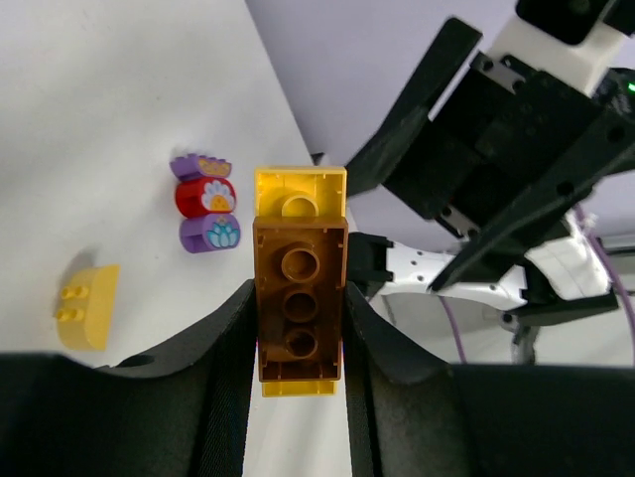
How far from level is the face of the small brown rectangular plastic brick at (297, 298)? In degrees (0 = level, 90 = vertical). 65°.
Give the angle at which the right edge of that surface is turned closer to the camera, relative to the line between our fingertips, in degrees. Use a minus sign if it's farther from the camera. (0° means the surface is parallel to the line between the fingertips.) -5
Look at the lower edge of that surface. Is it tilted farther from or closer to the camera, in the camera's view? Farther.
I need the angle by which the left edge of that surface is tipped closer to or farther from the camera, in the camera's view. Closer by 2°.
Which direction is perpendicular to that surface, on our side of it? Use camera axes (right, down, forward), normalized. [0.08, 0.29, -0.95]
